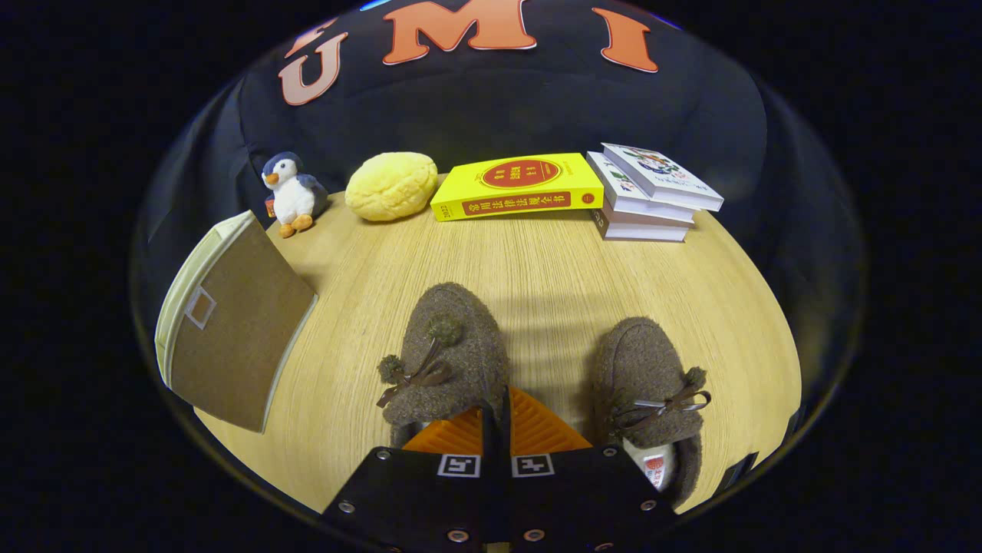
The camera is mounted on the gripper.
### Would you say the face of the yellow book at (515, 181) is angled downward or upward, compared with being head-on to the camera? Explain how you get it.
Normal (right, down, forward): x=-0.20, y=-0.63, z=-0.75
Result: up

